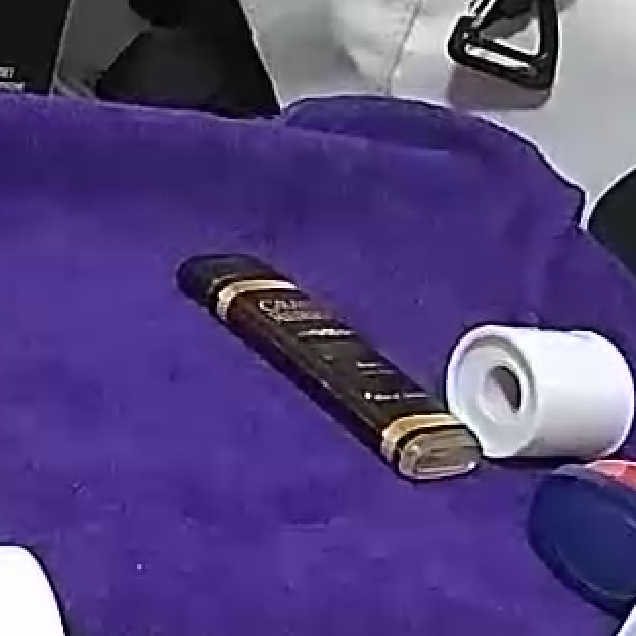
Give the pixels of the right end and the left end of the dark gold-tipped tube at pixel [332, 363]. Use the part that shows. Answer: [469, 480] and [190, 254]
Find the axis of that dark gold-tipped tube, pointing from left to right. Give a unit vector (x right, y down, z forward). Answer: x=0.63, y=0.50, z=-0.59
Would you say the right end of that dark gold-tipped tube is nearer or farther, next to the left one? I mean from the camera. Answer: nearer
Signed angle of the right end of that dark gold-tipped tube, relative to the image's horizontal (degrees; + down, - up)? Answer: 39
